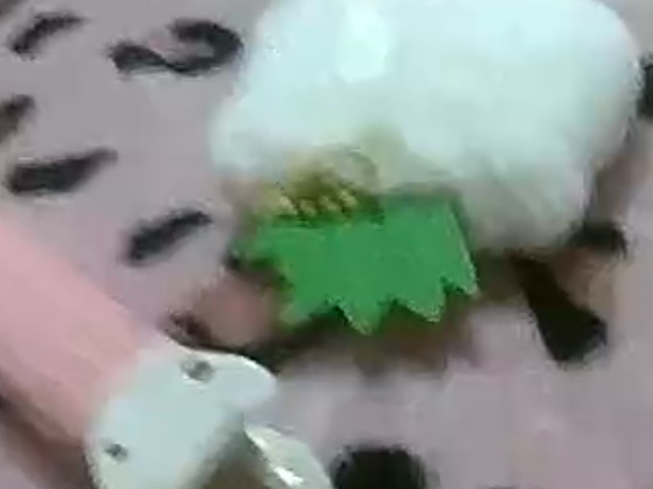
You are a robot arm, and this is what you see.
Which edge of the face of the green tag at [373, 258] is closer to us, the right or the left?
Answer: right
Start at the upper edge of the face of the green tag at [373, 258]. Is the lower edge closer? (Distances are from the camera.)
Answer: yes
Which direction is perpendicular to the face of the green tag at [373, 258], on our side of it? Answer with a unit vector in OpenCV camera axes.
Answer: (-0.32, -0.40, -0.86)
